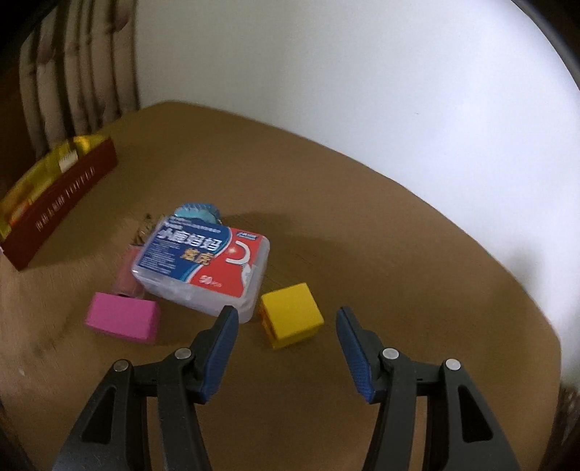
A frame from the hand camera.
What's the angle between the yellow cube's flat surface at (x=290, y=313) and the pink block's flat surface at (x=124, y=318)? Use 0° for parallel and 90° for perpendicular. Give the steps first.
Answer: Normal (right, down, forward): x=0.14, y=-0.65, z=-0.75
Other normal: x=0.11, y=-0.62, z=-0.78
Result: 3 degrees.
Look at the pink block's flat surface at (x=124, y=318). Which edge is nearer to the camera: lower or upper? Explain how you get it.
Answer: Normal (right, down, forward): x=0.11, y=-0.62, z=-0.78
Result: Lower.
